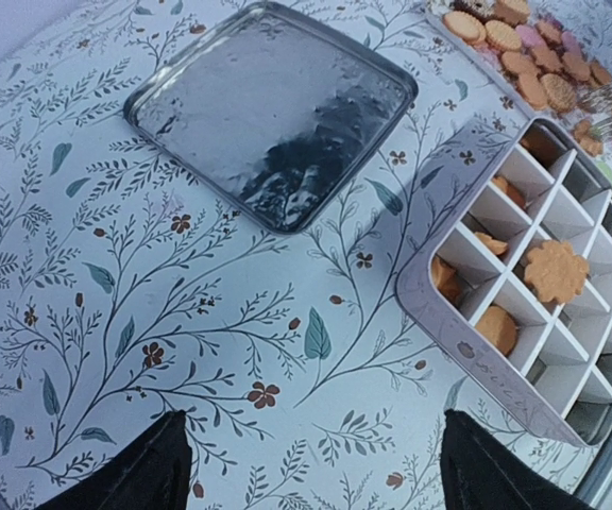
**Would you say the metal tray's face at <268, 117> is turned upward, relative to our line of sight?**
Yes

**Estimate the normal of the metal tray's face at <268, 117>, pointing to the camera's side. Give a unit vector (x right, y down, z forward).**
(0.06, -0.26, -0.96)

